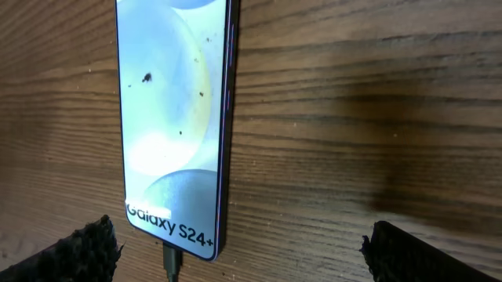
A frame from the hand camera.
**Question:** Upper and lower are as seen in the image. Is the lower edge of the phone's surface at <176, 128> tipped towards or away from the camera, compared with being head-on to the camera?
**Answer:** Away from the camera.

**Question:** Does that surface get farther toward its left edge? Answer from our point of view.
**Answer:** Yes.

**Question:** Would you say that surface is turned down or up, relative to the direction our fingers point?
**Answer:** Up.

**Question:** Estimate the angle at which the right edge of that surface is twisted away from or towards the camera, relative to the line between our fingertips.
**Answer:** Towards the camera by 27 degrees.

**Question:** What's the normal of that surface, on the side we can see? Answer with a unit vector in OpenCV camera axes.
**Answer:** [-0.44, 0.20, -0.87]

